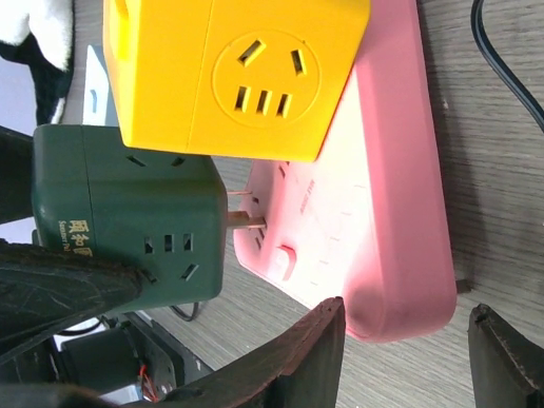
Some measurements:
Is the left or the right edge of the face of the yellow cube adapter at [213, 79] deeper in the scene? right
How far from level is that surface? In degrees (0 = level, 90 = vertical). 76°
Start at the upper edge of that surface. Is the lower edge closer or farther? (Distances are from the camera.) farther
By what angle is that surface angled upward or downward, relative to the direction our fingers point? down by 5°
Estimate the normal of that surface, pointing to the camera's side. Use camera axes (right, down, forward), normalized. (0.24, 0.67, -0.71)
